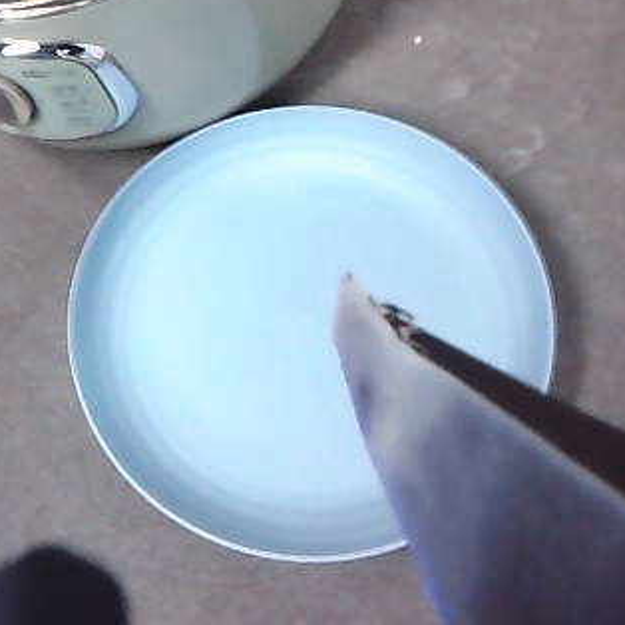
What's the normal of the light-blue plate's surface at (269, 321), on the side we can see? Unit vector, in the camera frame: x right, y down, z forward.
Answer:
x=-0.11, y=-0.32, z=-0.94
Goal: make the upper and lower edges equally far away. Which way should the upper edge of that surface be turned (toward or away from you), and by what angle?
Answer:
turn it toward me by 19°
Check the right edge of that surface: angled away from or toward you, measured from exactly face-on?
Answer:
toward me
